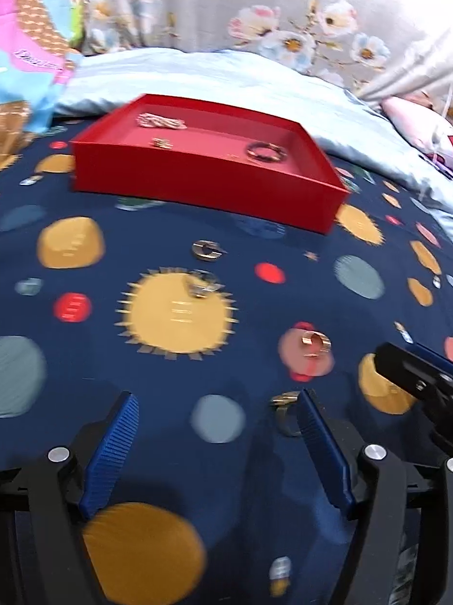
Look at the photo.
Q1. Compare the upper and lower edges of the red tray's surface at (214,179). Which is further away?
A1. lower

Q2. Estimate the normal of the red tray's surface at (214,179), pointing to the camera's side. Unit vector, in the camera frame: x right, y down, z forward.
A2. (-0.03, 0.77, -0.64)

